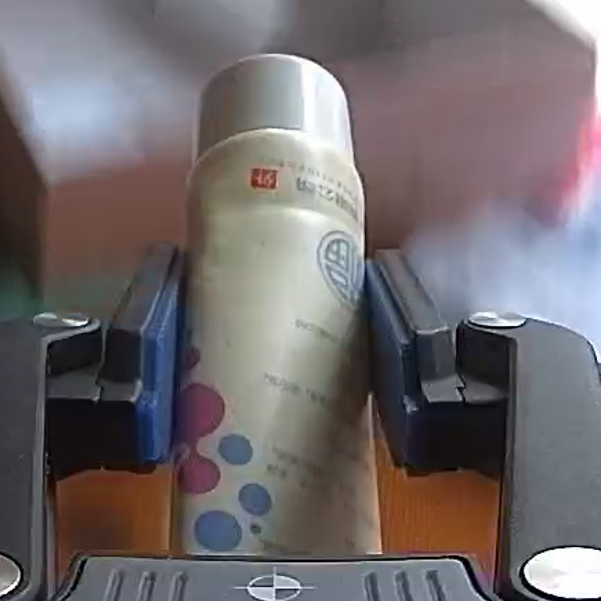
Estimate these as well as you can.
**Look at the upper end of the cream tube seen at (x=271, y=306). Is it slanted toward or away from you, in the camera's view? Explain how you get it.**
Ends: upper (x=278, y=55); lower (x=264, y=556)
Axis, lower to upper (right, down, forward): (0.01, -0.87, 0.50)
Result: away

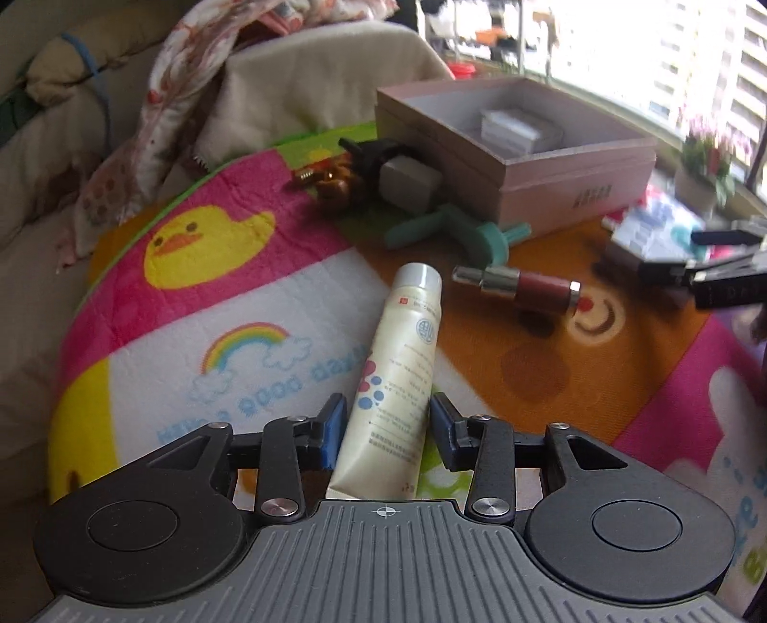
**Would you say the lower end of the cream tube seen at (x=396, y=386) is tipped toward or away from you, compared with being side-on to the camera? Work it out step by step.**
Ends: lower (x=371, y=508); upper (x=419, y=262)
Axis, upper to lower (right, down, forward): (-0.18, 0.72, -0.67)
Result: toward

